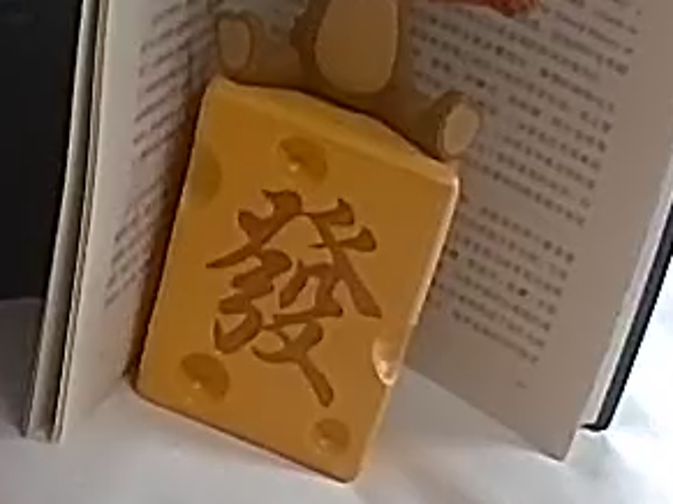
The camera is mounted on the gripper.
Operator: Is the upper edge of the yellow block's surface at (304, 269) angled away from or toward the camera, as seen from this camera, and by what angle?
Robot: toward by 18°
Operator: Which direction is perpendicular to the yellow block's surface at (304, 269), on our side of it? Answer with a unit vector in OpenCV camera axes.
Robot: x=-0.07, y=0.29, z=-0.95
